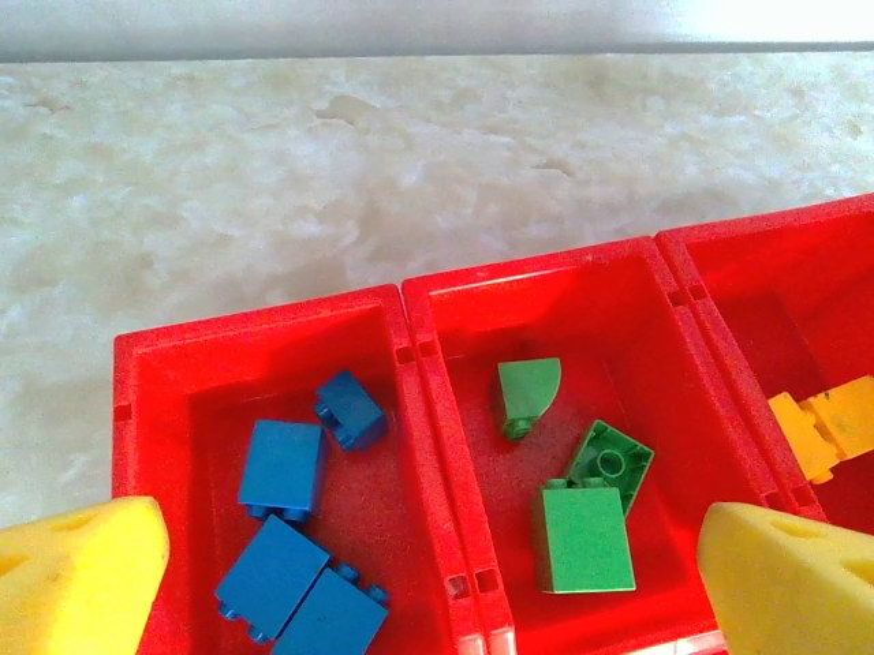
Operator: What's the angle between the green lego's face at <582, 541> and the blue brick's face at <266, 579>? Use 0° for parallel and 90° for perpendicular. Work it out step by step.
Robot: Normal (right, down, forward): x=0.02, y=-0.45, z=-0.89
Other normal: x=0.04, y=-0.43, z=-0.90
Result: 2°.
